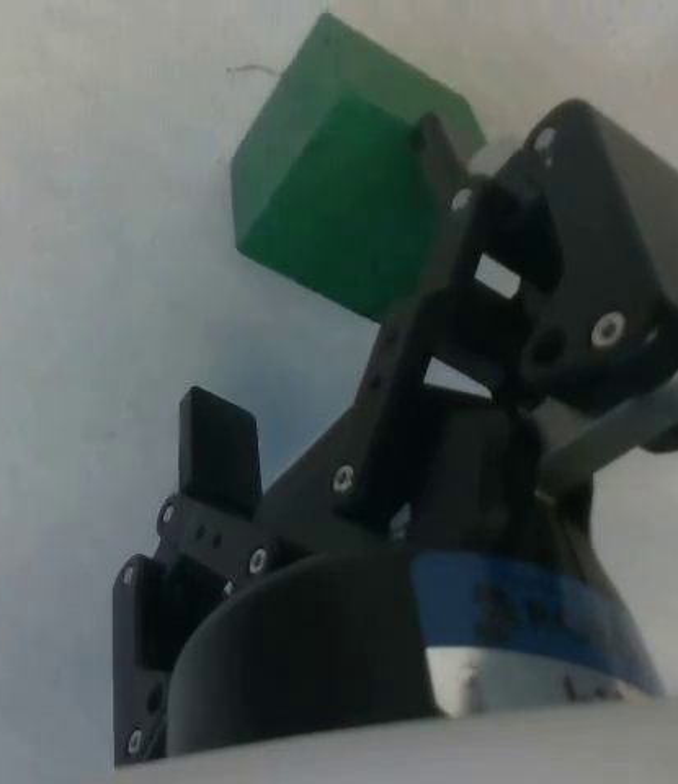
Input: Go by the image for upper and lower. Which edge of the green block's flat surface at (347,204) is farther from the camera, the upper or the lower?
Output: the lower edge
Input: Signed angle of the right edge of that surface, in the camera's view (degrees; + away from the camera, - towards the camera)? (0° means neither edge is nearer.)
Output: 2
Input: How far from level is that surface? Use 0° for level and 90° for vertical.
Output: 6 deg
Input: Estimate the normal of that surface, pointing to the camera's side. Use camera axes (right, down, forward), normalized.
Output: x=0.02, y=0.64, z=-0.77
